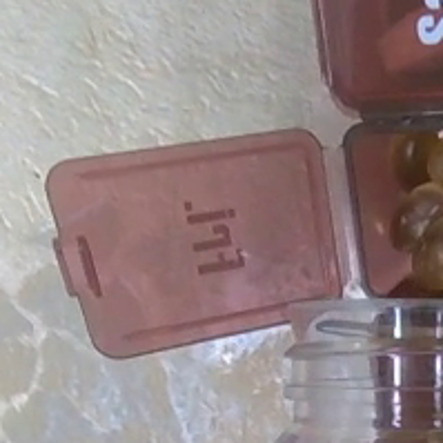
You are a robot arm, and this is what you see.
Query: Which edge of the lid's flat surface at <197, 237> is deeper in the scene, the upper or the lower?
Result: lower
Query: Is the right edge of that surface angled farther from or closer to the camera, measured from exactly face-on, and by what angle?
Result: 11 degrees farther
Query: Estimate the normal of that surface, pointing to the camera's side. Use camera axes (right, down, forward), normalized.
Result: (0.21, 0.18, -0.96)
